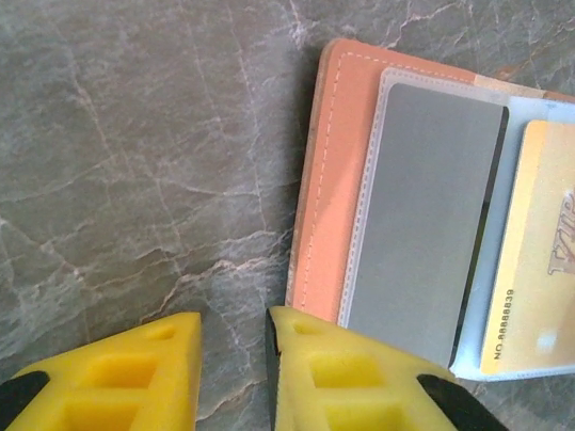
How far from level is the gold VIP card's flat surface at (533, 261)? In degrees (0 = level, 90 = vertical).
12 deg
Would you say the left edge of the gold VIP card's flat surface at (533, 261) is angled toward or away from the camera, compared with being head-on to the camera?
toward
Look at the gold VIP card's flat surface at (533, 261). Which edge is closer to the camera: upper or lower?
the upper edge
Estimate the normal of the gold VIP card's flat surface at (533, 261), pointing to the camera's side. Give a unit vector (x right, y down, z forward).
x=0.41, y=0.25, z=-0.88
